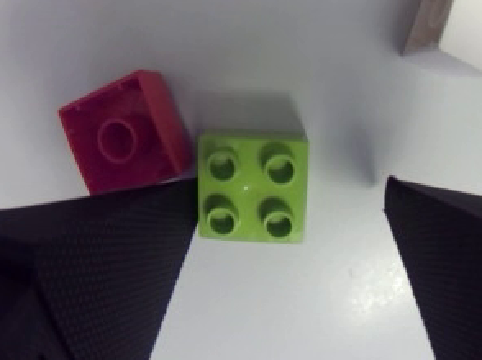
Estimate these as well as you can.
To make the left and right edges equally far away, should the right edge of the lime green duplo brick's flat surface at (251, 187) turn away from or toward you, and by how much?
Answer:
turn it 4 degrees away from me
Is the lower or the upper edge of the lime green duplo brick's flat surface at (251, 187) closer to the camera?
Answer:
upper
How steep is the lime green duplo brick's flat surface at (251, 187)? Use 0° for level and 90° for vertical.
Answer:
2 degrees
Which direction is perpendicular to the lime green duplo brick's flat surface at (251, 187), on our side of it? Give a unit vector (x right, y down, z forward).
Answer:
(-0.10, 0.24, -0.97)
